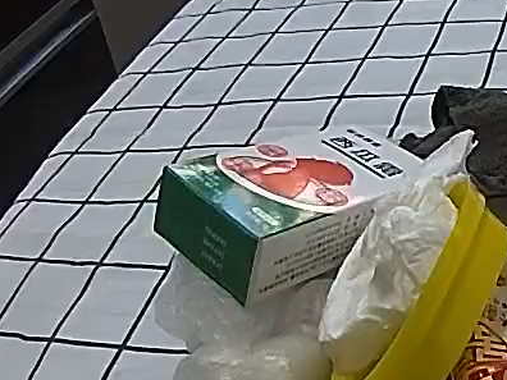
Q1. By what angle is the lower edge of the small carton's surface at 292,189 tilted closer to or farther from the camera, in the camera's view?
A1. Closer by 61 deg.

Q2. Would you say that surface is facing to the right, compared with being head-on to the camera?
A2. Yes.

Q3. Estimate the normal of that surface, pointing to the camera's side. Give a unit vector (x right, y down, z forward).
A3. [0.17, -0.86, -0.48]

